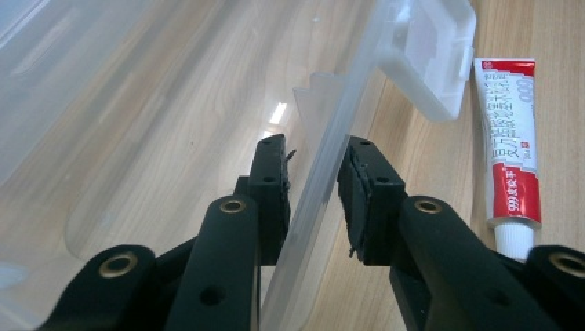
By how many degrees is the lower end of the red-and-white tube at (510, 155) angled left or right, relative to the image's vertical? right by 2°
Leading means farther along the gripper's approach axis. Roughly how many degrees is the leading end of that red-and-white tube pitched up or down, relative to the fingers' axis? up by 45°
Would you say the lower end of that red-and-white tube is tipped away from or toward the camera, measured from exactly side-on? toward
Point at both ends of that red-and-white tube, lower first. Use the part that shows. (514, 258) and (507, 52)
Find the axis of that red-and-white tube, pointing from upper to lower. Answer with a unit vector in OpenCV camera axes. (-0.29, 0.85, -0.44)
